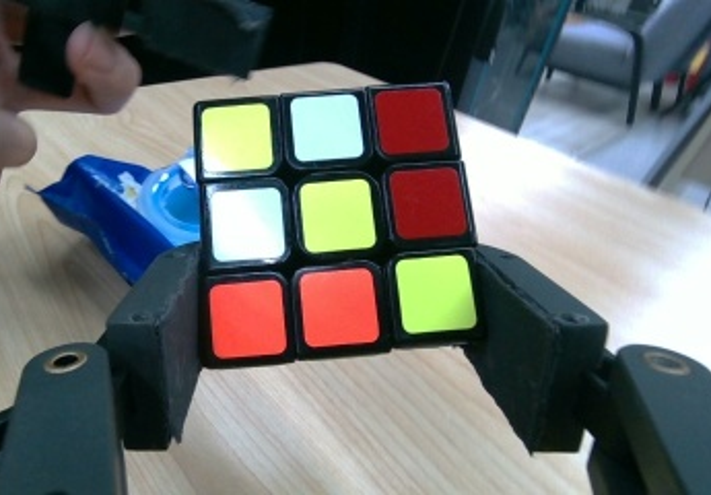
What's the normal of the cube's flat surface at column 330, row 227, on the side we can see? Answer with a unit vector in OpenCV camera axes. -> [0.08, -0.28, -0.96]
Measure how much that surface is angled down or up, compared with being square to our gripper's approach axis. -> 34 degrees up
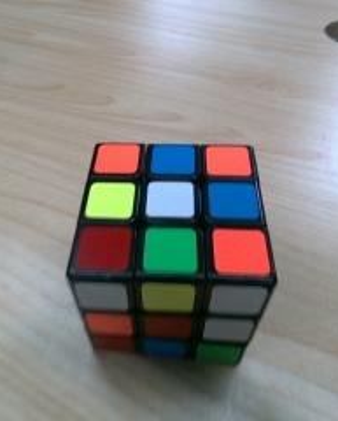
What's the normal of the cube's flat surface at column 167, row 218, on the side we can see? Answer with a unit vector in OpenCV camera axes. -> [0.00, -0.64, -0.76]
